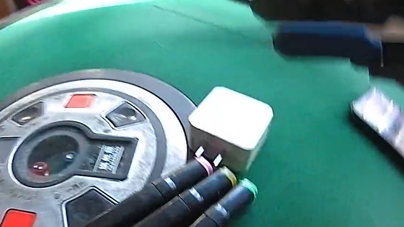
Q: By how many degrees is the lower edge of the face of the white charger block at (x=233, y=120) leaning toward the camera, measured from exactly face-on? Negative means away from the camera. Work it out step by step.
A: Normal (right, down, forward): x=0.04, y=-0.77, z=-0.63
Result: 50
